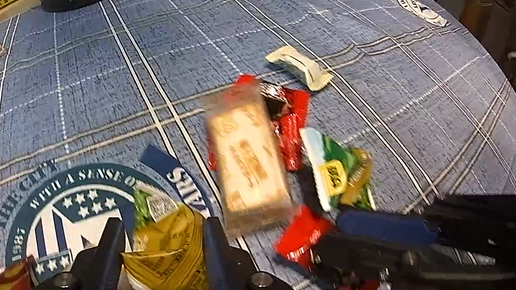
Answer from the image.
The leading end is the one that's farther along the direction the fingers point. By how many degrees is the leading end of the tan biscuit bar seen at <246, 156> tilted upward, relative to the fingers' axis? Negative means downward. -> 45
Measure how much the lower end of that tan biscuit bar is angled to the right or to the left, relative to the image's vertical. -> right by 11°
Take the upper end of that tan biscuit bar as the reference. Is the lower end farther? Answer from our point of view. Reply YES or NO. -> NO
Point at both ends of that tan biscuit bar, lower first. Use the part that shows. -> <259, 234> and <229, 78>
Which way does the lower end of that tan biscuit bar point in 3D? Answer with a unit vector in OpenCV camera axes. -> [0.20, 0.86, -0.47]
